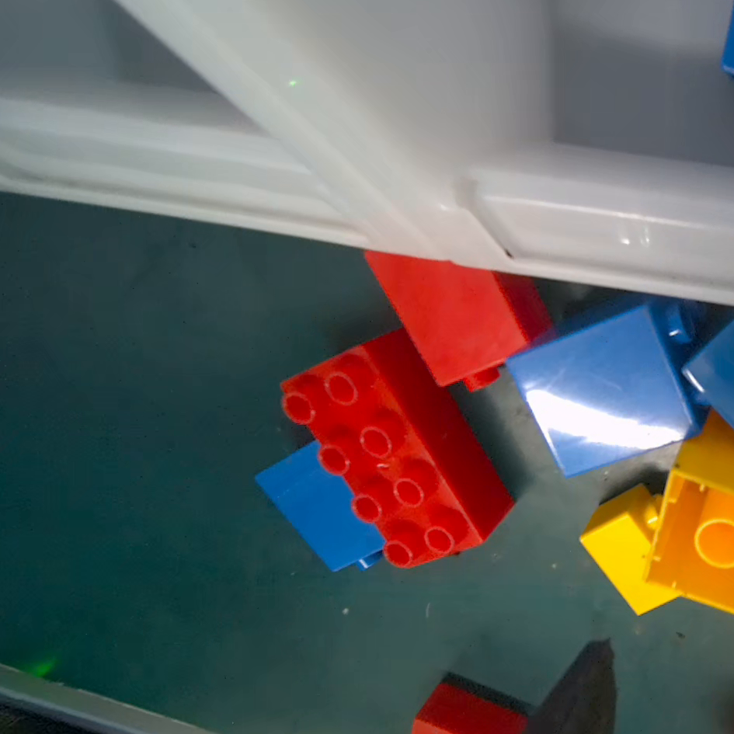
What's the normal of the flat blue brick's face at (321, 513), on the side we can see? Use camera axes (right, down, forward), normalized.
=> x=-0.64, y=0.33, z=-0.70
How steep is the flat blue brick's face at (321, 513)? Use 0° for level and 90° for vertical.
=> 1 degree.
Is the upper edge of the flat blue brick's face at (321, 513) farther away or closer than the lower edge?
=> Closer.
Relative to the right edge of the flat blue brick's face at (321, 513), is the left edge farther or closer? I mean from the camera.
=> Farther.
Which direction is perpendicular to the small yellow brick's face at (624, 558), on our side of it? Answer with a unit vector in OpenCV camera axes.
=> x=-0.64, y=0.33, z=-0.70
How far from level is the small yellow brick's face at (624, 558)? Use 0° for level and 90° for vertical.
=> 1 degree.
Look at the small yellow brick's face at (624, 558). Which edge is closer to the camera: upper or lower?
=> Upper.
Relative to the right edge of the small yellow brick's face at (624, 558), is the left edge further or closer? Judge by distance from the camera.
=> Further.
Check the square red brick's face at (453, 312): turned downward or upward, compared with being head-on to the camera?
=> Down.
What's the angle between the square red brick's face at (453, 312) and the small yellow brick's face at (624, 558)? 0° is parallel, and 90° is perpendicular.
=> 2 degrees.
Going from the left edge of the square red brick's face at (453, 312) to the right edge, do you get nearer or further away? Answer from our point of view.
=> Nearer.
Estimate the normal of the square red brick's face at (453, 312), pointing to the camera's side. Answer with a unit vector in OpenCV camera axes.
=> x=-0.61, y=0.34, z=-0.71
